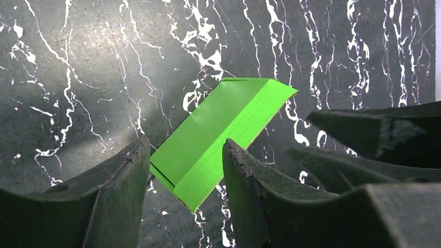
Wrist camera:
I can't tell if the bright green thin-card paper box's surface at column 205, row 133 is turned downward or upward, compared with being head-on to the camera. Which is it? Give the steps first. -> Normal (right, down, forward): (-0.58, -0.69, -0.44)
Result: Upward.
